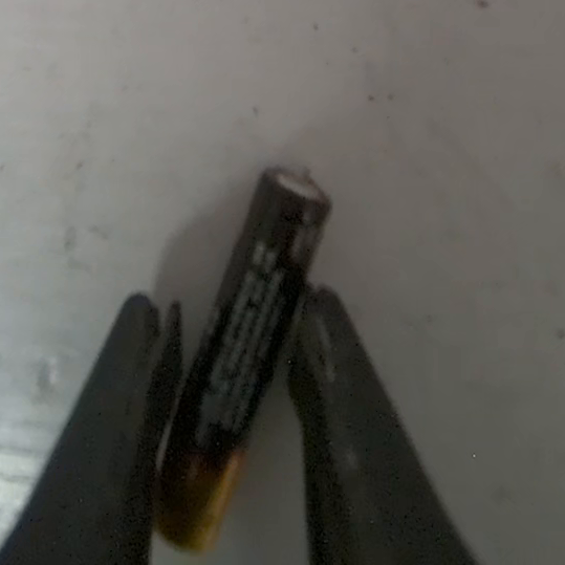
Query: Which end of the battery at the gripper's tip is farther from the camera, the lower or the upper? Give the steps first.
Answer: Ends: upper column 303, row 170; lower column 170, row 543
Axis, lower to upper (right, down, forward): [0.37, -0.87, -0.33]
Result: the lower end
